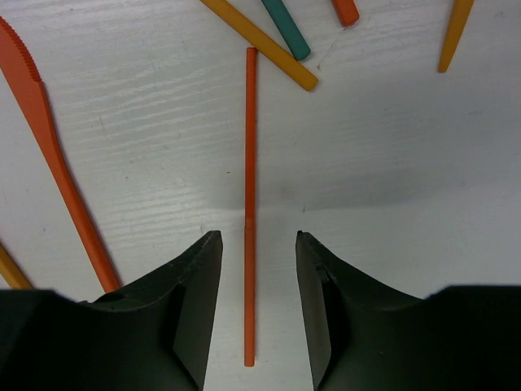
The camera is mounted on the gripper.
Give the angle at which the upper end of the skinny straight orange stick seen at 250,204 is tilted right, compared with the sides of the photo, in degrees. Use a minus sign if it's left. 0
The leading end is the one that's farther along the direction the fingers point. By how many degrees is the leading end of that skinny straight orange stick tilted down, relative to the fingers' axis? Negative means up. -65
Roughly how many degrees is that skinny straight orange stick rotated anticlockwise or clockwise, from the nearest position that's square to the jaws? Clockwise by 2°
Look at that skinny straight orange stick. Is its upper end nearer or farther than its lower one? Nearer
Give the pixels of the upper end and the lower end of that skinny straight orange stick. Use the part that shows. 251,47 and 249,366
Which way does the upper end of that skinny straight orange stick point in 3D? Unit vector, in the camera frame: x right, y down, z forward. [0.02, -0.91, -0.41]
